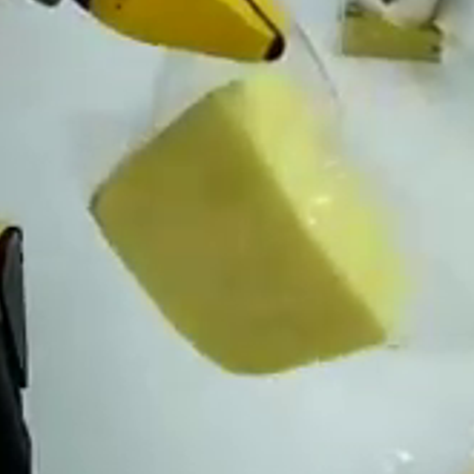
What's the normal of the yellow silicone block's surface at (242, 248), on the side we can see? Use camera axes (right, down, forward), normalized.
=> (-0.44, 0.45, -0.78)
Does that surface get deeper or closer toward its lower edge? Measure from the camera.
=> deeper
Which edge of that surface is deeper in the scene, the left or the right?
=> the left edge
